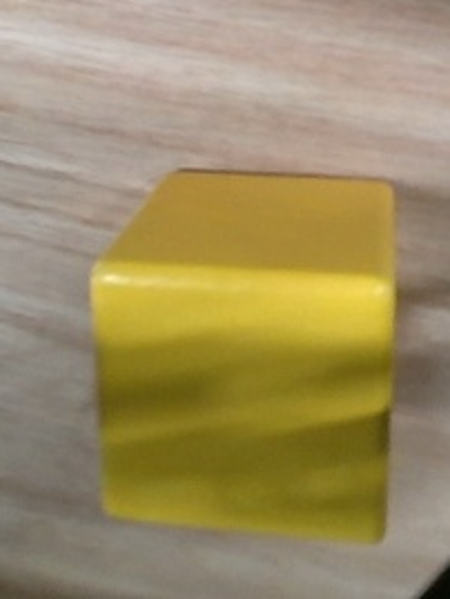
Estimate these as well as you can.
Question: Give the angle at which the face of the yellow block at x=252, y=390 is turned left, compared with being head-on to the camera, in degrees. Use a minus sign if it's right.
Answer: 9

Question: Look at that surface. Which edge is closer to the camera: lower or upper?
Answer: Upper.

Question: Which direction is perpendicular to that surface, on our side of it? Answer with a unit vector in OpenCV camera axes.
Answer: [-0.16, 0.46, -0.87]

